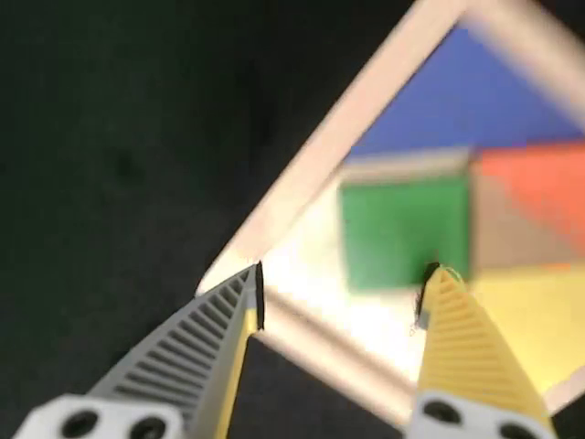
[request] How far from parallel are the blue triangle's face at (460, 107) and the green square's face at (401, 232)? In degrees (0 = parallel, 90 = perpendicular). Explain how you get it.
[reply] Normal (right, down, forward): (-0.04, 0.42, -0.91)
Other normal: (-0.02, 0.37, -0.93)
Result: 3 degrees.
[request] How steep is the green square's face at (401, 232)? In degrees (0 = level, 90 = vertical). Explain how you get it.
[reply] Normal (right, down, forward): (-0.02, 0.37, -0.93)
Up: (-0.05, 0.37, -0.93)
Result: 1 degree.
